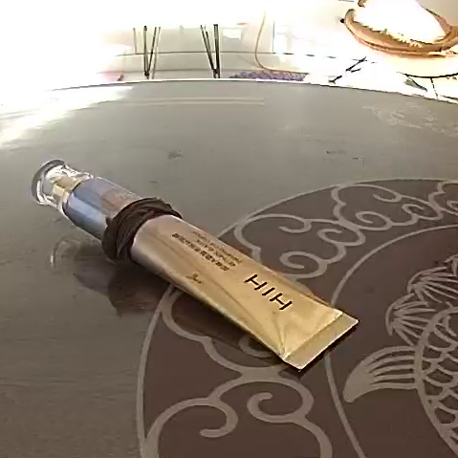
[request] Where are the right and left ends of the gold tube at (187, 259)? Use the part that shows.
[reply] (335, 354) and (34, 175)
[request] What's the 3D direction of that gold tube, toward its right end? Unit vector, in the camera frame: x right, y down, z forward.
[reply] (0.77, 0.45, -0.46)
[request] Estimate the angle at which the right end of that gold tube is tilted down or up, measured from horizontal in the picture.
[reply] 31 deg down.
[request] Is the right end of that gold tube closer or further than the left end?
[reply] Closer.
